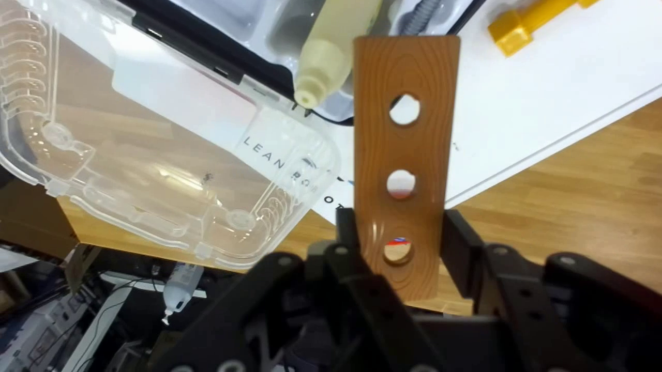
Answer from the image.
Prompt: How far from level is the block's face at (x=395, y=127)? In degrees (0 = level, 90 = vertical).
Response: 25 degrees.

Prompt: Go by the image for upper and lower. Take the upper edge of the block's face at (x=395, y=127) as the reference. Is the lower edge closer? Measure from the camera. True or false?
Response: False.

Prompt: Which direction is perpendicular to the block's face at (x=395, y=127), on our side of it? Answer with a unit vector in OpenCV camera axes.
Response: [0.04, 0.35, -0.93]

